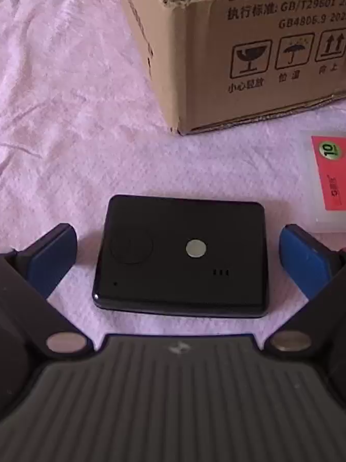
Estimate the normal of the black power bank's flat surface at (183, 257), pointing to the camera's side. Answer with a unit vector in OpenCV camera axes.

x=-0.02, y=-0.48, z=-0.88

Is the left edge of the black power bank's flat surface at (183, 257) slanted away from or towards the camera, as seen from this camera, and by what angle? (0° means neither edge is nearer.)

0°.

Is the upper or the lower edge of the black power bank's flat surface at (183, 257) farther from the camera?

The upper edge.

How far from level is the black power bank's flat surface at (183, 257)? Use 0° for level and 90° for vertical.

2°.

